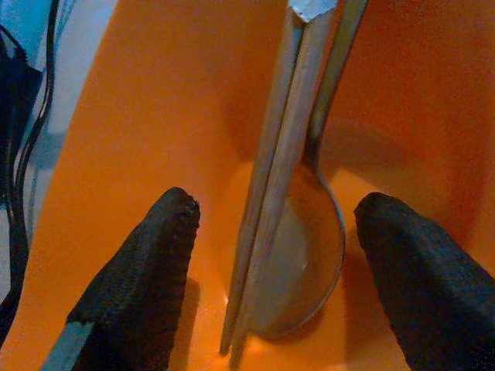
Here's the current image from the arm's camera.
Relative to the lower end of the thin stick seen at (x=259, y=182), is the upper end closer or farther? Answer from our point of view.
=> closer
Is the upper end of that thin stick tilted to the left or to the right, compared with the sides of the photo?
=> right
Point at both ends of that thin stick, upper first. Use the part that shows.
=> (x=296, y=9) and (x=222, y=353)
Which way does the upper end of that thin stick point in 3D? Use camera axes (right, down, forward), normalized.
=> [0.18, -0.89, -0.43]
